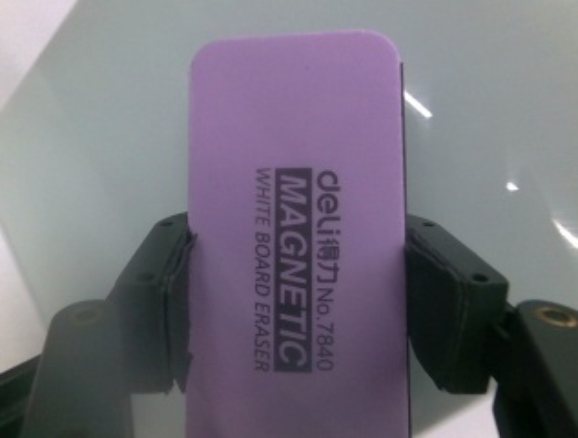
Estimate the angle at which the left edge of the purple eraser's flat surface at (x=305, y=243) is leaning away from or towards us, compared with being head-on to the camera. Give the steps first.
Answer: Normal (right, down, forward): (-0.06, -0.04, -1.00)
Result: 1 degree away from us
